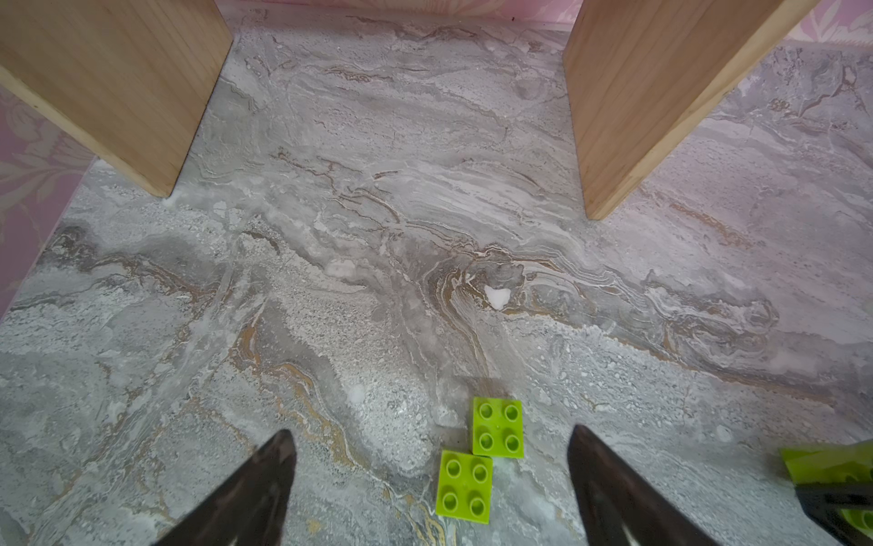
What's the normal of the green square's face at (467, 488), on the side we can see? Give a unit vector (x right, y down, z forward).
x=-0.01, y=-0.39, z=-0.92
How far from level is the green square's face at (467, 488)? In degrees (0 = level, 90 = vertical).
3 degrees
